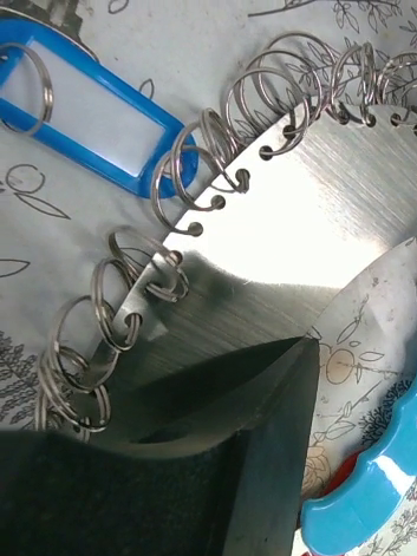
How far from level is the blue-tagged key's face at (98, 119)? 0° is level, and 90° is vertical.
2 degrees.
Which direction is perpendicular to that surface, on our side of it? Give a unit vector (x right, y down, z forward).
x=0.22, y=0.13, z=-0.97
